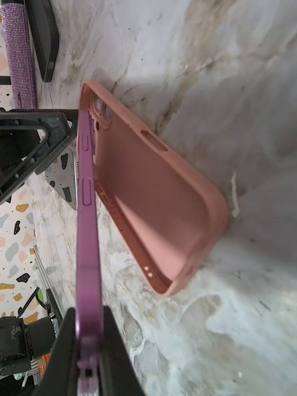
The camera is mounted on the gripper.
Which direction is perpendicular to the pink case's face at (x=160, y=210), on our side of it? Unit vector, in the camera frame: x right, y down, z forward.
(-0.81, 0.19, -0.55)

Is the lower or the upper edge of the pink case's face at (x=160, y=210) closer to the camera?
upper

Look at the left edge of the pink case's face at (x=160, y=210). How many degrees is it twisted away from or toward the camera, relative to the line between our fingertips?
away by 68 deg

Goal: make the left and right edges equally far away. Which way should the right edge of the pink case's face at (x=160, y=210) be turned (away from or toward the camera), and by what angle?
turn it away from the camera by 54 deg

